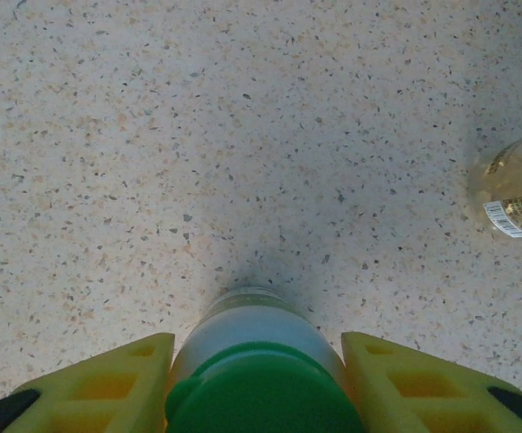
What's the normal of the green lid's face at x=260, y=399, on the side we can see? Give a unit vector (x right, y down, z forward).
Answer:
(0.08, -0.16, -0.98)
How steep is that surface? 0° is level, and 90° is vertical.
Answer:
3°
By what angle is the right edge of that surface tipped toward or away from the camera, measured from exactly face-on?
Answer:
away from the camera by 5°
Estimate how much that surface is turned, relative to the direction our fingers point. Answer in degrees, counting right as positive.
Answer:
5
